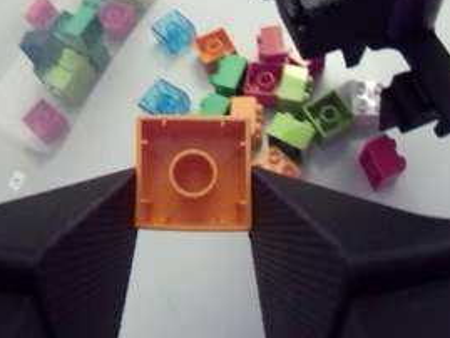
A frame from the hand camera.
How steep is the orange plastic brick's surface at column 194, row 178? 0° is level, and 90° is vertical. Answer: 24 degrees
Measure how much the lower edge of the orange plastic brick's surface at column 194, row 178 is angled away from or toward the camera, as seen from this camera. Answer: 2 degrees away
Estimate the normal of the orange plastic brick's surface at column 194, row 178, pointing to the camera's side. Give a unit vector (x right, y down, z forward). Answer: x=0.08, y=0.01, z=-1.00
